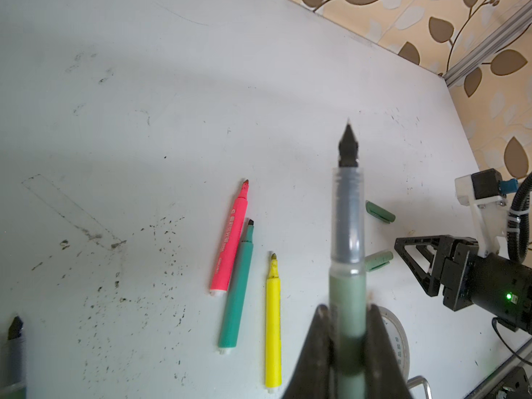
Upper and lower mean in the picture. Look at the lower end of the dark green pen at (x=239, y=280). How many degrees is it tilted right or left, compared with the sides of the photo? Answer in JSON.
{"direction": "left", "degrees": 10}

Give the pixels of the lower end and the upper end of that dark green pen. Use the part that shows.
(x=225, y=354) and (x=250, y=219)

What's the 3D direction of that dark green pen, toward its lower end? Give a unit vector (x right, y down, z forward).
[-0.14, 0.92, -0.38]

